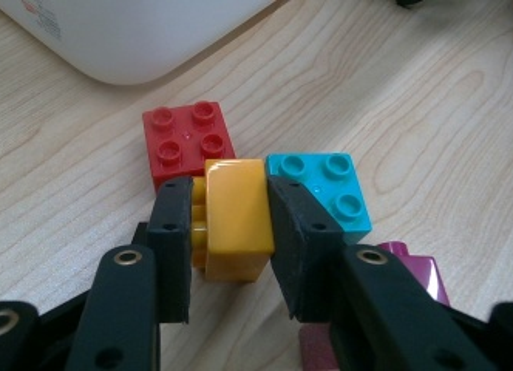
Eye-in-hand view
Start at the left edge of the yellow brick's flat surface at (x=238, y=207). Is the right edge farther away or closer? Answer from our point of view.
Farther away
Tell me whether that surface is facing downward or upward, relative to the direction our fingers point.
Up
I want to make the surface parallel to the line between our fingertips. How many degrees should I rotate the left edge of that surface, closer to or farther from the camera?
Turn it farther from the camera by 5°
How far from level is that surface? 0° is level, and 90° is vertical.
6°
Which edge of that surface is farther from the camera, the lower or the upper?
Upper
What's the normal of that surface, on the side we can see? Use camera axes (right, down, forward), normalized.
x=0.25, y=-0.44, z=-0.86
